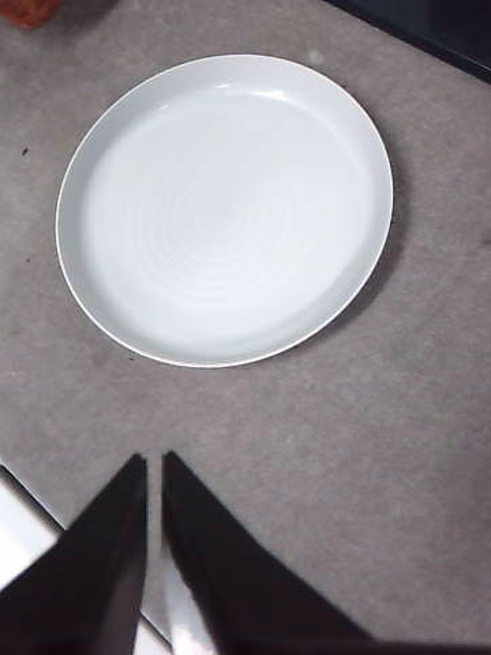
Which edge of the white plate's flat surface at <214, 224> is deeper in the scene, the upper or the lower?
Upper

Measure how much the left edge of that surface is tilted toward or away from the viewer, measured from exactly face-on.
Away by 11 deg

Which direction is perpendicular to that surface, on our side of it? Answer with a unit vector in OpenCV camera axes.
[-0.12, -0.25, -0.96]

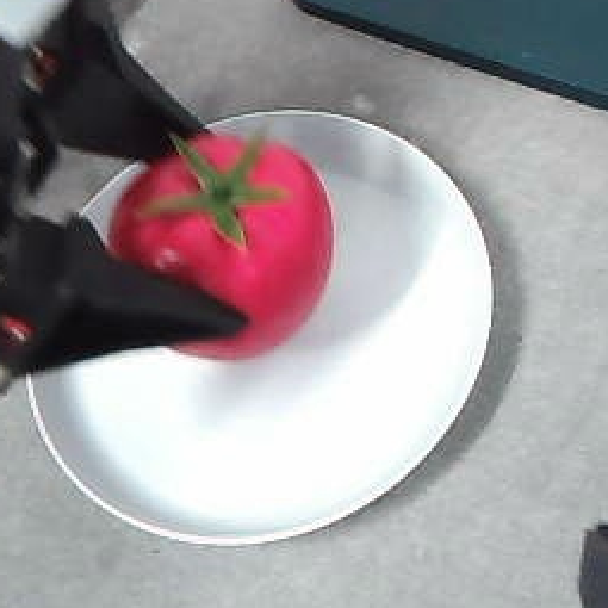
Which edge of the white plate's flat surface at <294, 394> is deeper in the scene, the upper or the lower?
Upper

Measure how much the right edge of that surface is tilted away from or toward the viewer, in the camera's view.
Toward by 15 deg

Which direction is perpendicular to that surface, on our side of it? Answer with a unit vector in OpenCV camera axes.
[-0.24, -0.45, -0.86]

